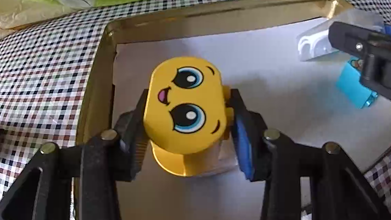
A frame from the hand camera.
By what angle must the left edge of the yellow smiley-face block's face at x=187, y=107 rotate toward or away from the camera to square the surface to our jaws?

Turn it 1 deg toward the camera.

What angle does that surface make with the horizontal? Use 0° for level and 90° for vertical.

7 deg.

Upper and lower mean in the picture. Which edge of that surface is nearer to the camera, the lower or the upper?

The lower edge.

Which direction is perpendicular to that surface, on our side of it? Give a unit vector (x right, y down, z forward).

(0.02, -0.55, -0.83)

